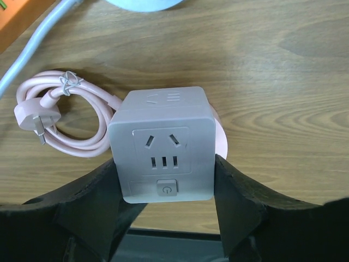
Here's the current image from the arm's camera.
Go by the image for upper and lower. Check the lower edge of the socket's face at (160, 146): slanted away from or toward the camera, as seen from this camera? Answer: away
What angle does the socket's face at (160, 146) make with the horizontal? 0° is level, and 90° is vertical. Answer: 9 degrees
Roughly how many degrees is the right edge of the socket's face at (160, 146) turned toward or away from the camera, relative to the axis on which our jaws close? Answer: toward by 1 degree
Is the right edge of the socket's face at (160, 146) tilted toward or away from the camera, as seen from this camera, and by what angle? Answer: toward by 5 degrees
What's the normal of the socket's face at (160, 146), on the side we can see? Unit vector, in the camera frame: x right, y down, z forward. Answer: [-0.02, 0.47, -0.88]
